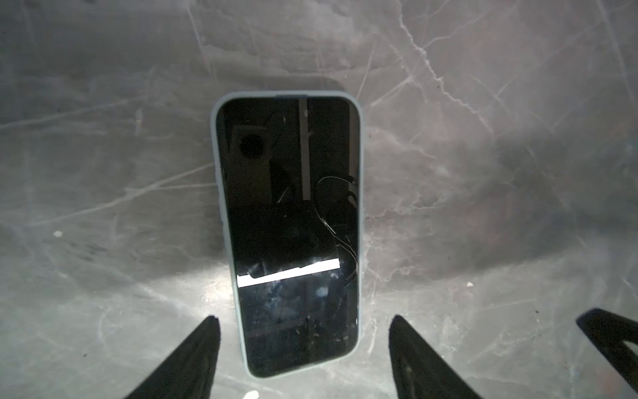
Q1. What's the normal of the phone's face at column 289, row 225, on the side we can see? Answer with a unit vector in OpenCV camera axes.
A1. [0.31, 0.17, -0.93]

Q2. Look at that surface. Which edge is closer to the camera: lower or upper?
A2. The upper edge

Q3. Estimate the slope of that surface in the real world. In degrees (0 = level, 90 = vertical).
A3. 2 deg

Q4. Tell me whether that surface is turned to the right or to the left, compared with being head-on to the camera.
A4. To the right

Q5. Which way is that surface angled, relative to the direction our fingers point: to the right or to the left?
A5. To the right

